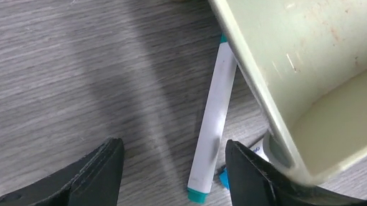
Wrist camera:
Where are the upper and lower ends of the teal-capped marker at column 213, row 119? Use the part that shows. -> column 232, row 36 and column 195, row 202
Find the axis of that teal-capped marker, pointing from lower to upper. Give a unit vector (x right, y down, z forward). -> [0.22, -0.97, 0.14]
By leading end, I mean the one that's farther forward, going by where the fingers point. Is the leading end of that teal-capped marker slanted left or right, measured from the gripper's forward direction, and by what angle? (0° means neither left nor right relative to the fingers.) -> right by 16 deg
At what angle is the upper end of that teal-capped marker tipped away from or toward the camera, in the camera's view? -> away by 6 deg
